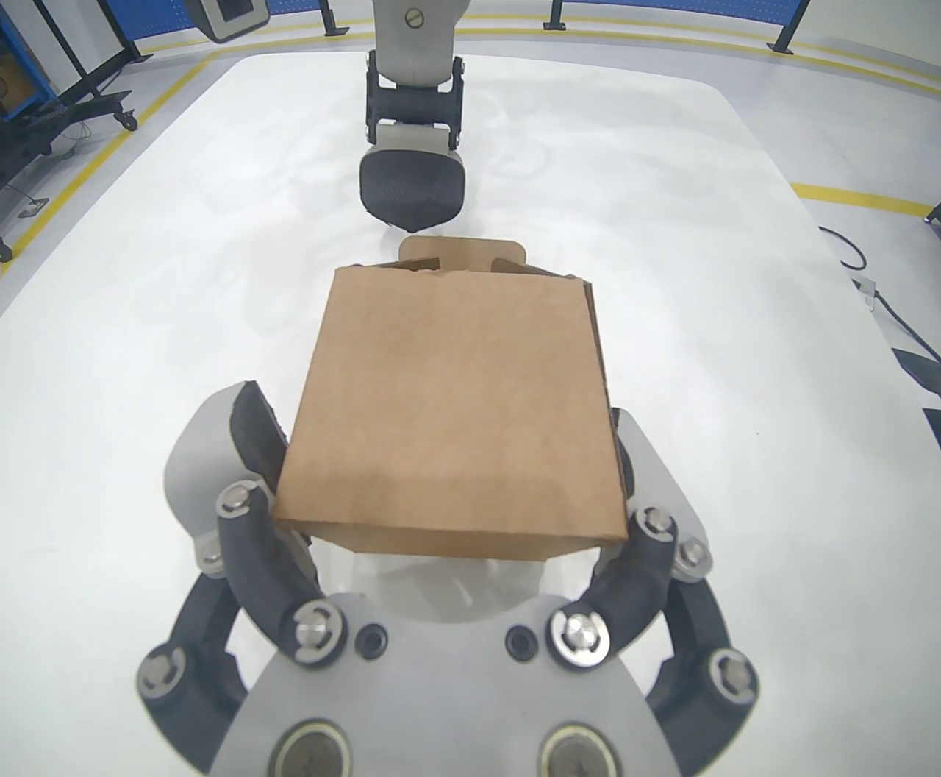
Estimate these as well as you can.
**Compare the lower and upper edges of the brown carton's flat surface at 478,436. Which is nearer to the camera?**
The lower edge

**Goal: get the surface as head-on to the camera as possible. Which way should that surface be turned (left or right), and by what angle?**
Turn it 5 degrees left

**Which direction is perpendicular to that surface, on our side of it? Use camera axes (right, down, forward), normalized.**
x=0.06, y=-0.41, z=-0.91

